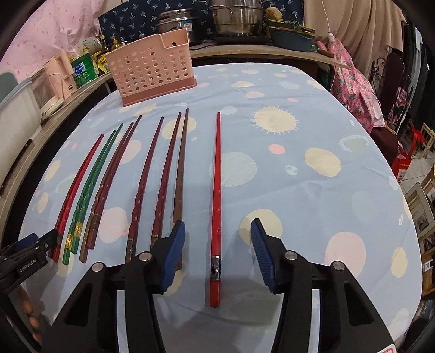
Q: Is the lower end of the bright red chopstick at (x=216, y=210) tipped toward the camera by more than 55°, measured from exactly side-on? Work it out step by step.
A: Ends: lower (x=214, y=307); upper (x=218, y=112)
Axis, upper to lower (right, down, forward): (-0.02, 0.78, -0.63)
Result: No.
